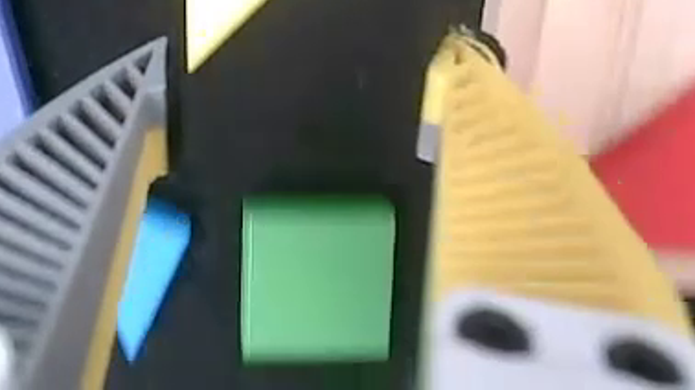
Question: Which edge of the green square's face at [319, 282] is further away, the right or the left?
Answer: Right.

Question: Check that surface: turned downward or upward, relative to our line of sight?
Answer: Down.

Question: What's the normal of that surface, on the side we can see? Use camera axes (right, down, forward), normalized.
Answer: (0.20, 0.48, -0.85)

